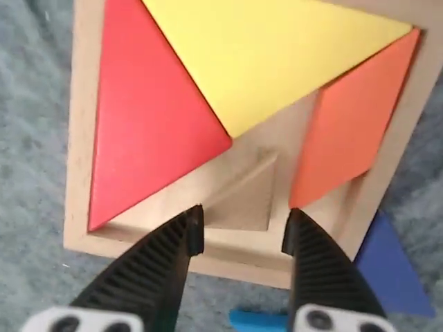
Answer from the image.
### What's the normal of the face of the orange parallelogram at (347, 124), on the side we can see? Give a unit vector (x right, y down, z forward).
x=0.01, y=0.38, z=-0.93

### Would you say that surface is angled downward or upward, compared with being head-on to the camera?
downward

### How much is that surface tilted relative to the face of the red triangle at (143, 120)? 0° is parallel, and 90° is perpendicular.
3°

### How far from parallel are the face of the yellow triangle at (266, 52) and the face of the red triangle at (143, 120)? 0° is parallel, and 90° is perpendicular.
3°

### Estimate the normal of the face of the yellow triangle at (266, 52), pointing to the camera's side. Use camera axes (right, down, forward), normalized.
x=0.00, y=0.39, z=-0.92

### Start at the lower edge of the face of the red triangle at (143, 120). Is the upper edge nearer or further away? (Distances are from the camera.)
nearer

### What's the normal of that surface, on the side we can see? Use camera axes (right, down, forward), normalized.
x=-0.04, y=0.37, z=-0.93

